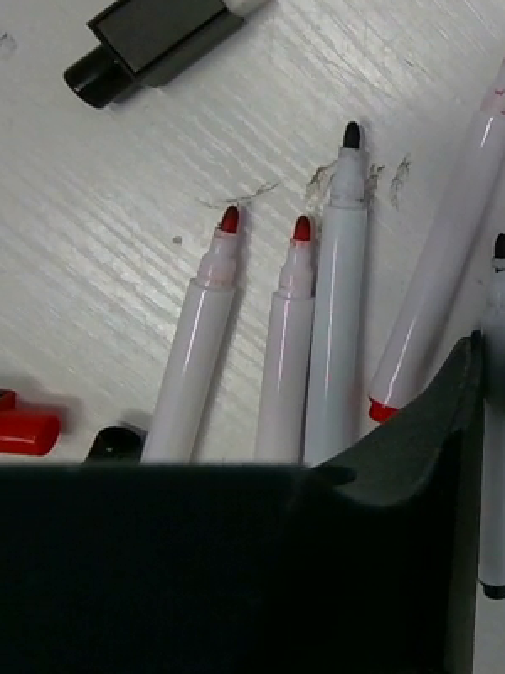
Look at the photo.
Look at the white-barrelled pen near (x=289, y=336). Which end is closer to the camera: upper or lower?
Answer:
Upper.
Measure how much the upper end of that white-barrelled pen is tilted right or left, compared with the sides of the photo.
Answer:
7 degrees right.
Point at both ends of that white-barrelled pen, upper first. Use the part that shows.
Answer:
(x=303, y=216) and (x=275, y=462)
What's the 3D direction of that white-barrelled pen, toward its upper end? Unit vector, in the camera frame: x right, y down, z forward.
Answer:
[0.08, -0.96, -0.28]
